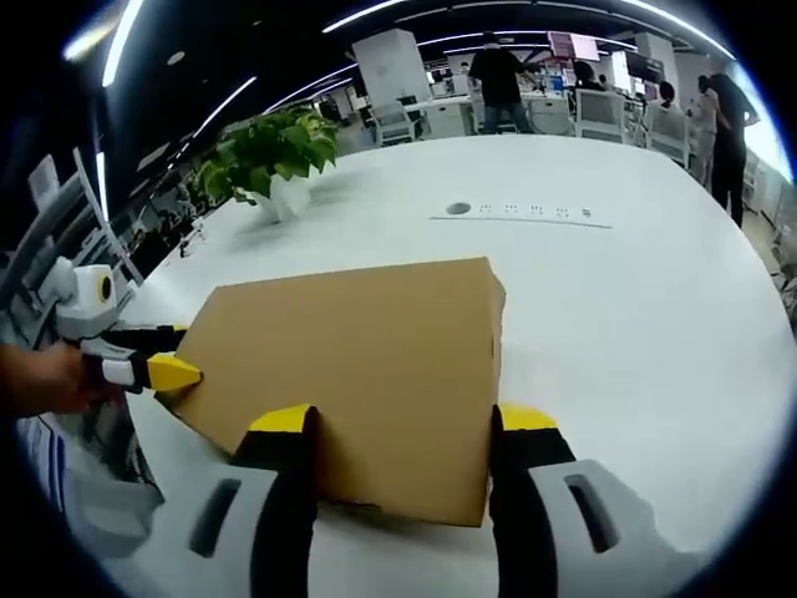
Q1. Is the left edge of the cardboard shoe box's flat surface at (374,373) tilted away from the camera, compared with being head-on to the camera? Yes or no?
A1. yes

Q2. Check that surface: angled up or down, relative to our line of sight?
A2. up

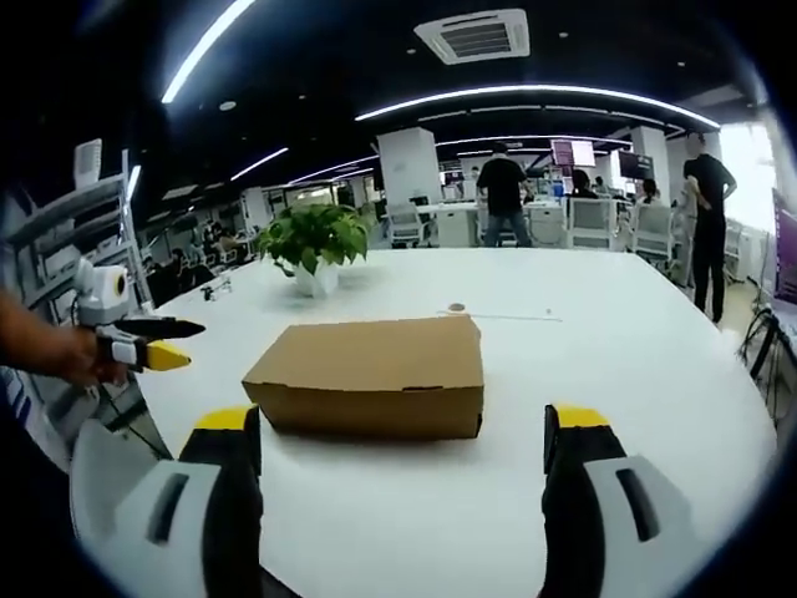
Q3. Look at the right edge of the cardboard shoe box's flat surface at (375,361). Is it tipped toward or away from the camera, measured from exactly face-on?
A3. toward the camera

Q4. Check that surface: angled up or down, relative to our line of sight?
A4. up

